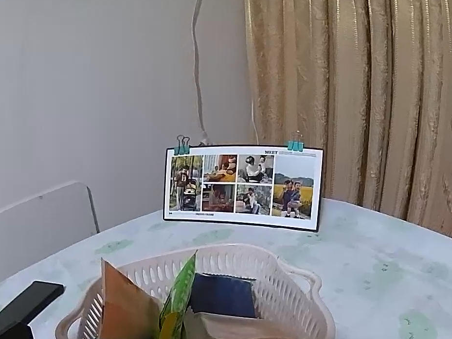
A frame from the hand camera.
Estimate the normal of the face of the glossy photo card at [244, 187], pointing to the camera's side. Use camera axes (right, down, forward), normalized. (-0.35, -0.14, -0.93)
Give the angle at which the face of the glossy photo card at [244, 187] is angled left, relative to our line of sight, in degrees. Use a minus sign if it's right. 17
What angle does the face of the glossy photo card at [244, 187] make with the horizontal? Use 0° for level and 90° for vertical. 72 degrees
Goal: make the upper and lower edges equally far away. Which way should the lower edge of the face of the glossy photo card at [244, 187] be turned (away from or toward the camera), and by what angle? Turn it away from the camera by 5 degrees
